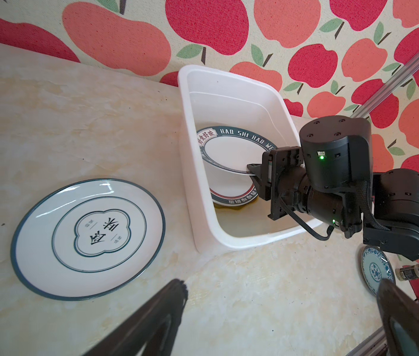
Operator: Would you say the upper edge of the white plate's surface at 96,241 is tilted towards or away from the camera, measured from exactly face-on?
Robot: Away from the camera
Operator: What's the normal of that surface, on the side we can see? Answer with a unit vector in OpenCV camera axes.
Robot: (0.25, -0.47, -0.84)
